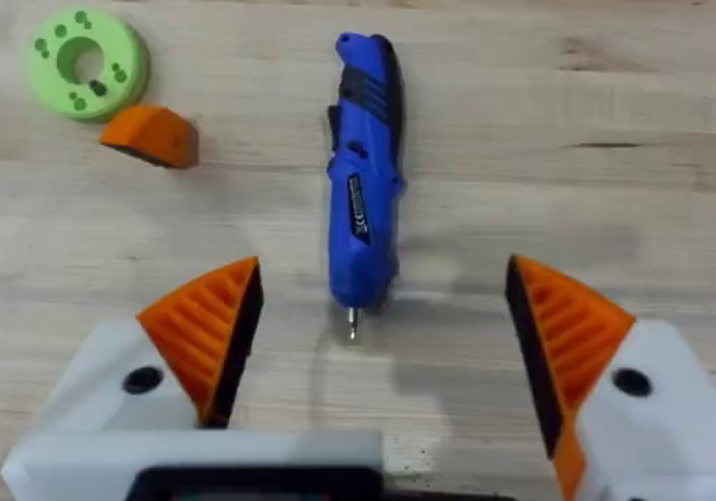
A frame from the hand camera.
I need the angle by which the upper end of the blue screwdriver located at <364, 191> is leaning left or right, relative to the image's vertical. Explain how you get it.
Ends: upper <369, 34>; lower <360, 339>
Result: Right by 2 degrees.
